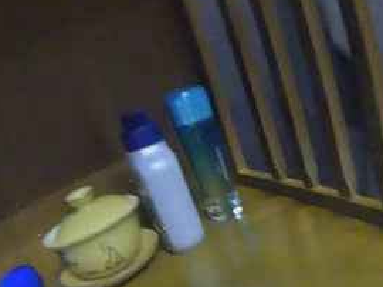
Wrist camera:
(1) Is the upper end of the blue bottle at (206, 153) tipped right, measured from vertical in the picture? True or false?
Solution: False.
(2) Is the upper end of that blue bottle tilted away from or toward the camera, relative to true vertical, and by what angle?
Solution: Toward by 1°.
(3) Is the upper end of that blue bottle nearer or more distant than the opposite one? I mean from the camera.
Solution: Nearer.
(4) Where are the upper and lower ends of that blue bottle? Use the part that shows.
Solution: (185, 88) and (229, 219)
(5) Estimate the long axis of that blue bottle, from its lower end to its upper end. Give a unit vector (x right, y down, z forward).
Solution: x=-0.29, y=-0.94, z=-0.20
